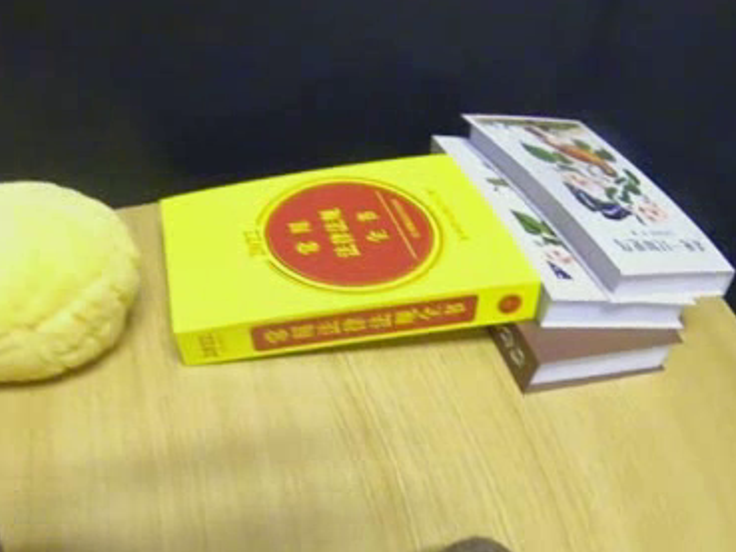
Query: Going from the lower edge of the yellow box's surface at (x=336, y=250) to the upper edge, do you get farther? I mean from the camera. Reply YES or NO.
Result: YES
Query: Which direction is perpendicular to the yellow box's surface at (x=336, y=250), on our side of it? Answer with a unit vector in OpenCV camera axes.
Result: (-0.02, -0.72, -0.69)
